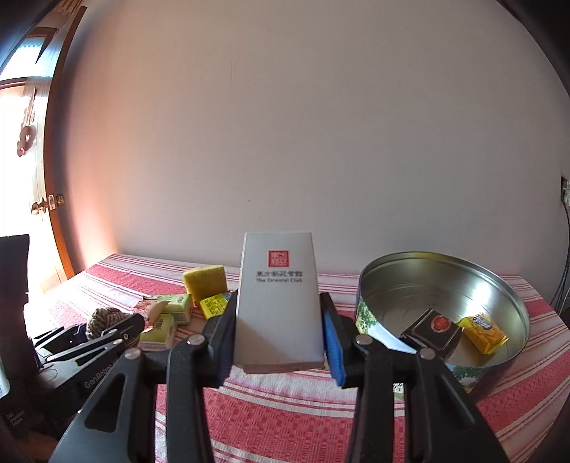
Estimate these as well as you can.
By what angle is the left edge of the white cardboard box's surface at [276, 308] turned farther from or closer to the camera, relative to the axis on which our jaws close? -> 0 degrees
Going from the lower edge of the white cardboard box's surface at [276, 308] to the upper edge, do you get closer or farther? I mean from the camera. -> farther
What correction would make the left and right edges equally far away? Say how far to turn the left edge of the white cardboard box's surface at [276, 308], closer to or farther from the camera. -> 0 degrees
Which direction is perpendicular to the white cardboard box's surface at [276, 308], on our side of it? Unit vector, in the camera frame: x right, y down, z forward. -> (0.03, -0.62, -0.78)
